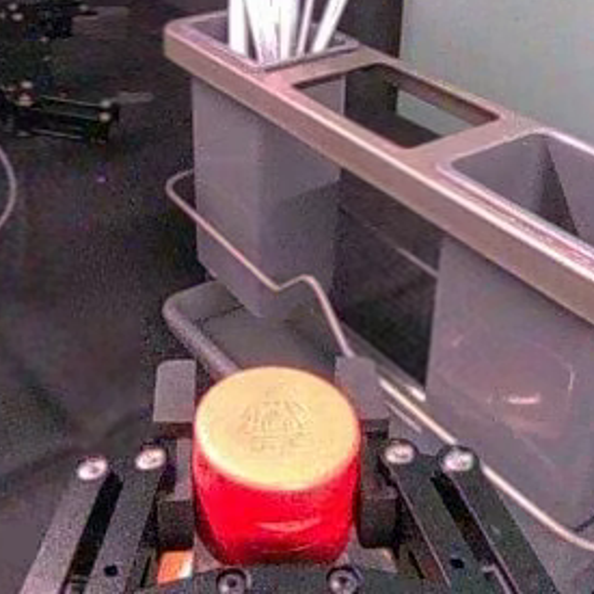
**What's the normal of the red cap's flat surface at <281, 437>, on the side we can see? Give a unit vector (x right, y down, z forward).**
x=0.02, y=-0.83, z=-0.55

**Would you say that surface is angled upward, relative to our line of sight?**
yes

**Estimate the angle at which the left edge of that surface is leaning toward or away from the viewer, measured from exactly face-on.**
toward by 1°

